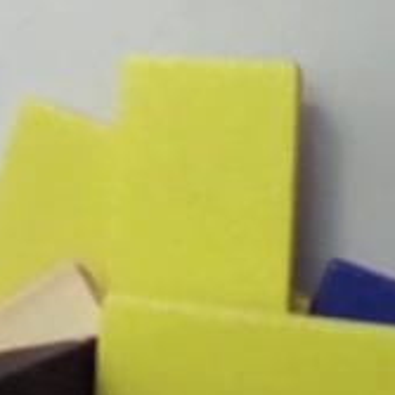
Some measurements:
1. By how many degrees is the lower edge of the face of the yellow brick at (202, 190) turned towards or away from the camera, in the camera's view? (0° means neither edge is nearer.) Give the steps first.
Normal (right, down, forward): (-0.17, -0.01, -0.99)
Result: towards the camera by 1°
